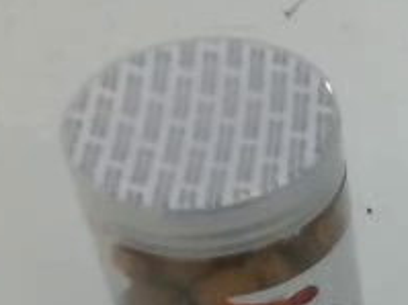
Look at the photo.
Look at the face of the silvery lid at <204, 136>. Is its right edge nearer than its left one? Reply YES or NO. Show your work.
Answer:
Normal (right, down, forward): x=-0.14, y=-0.75, z=-0.64
Result: YES
